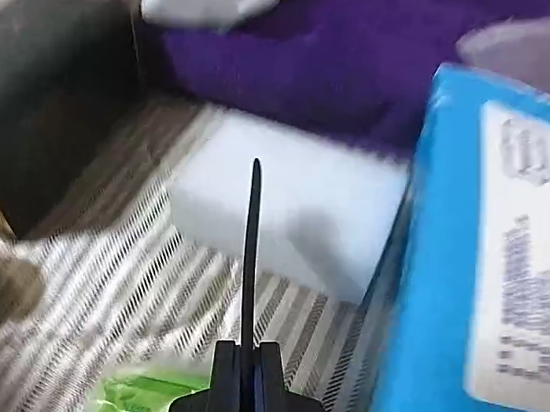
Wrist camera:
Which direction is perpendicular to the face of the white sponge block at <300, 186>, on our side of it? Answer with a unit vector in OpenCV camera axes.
[0.03, -0.61, -0.79]
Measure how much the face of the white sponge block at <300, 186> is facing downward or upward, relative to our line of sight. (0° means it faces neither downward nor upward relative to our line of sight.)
Up by 40 deg
